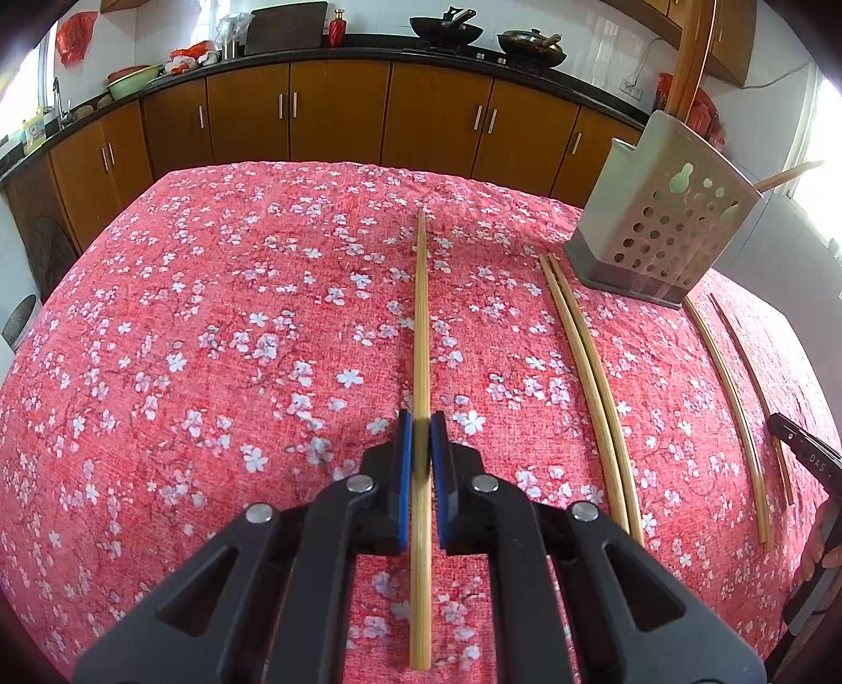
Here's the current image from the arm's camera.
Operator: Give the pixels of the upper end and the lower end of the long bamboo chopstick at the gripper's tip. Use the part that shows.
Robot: 421,208 and 420,671
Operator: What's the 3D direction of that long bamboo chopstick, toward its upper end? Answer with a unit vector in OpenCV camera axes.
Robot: x=0.00, y=-0.78, z=0.62
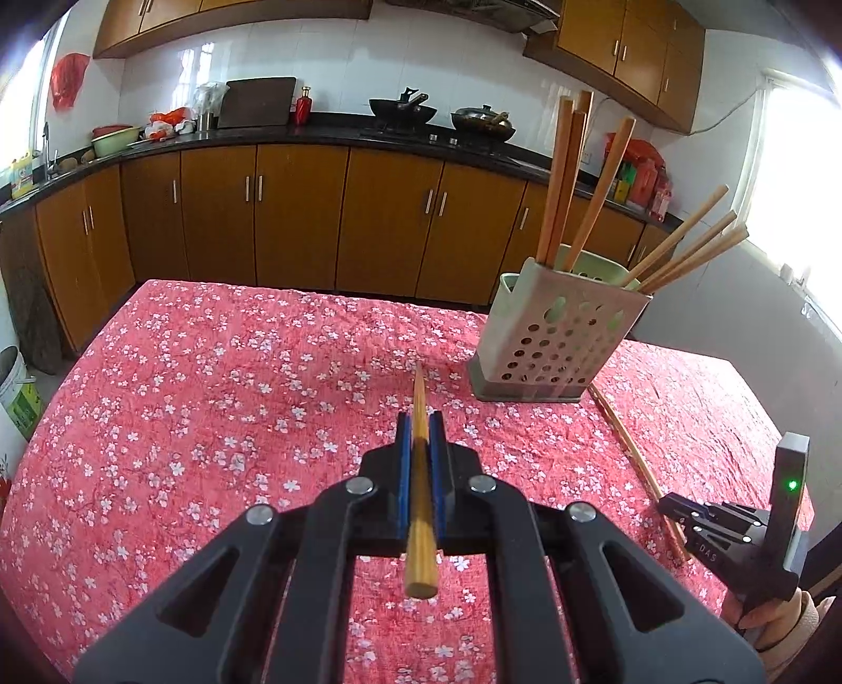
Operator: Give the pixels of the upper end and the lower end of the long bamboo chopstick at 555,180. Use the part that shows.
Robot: 566,97 and 539,263
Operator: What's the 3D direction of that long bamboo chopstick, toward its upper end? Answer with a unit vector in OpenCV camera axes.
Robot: x=-0.13, y=-0.48, z=-0.87
